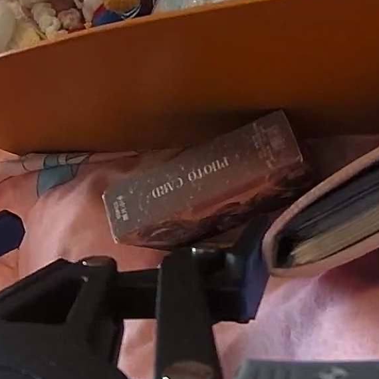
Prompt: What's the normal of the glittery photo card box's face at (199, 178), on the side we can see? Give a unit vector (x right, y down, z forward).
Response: x=-0.48, y=-0.20, z=-0.85

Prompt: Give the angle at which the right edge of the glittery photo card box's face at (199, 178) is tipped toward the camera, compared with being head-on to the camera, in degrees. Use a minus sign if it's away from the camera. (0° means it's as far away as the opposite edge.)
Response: 28

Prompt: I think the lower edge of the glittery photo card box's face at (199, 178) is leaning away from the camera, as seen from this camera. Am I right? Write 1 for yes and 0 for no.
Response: 0

